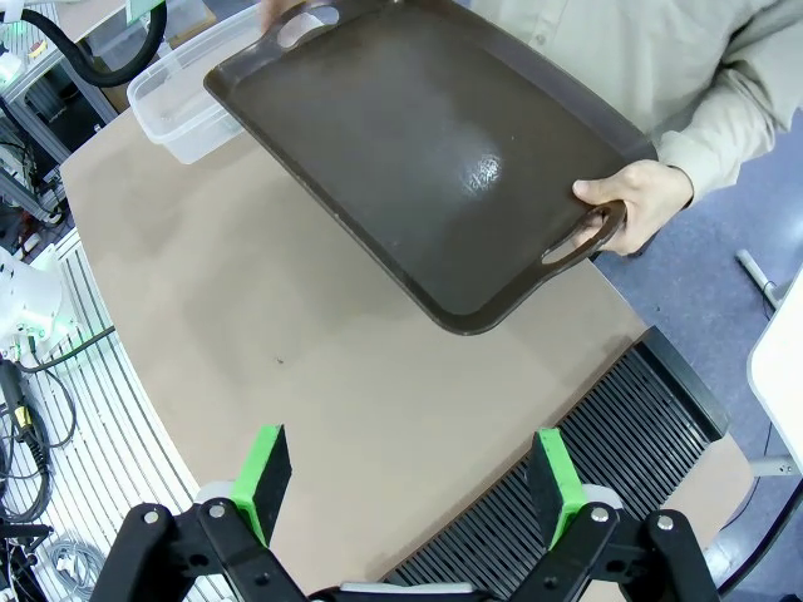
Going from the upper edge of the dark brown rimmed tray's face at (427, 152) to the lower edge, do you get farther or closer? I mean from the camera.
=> closer
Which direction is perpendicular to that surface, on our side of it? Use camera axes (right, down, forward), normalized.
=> [0.02, -0.32, -0.95]
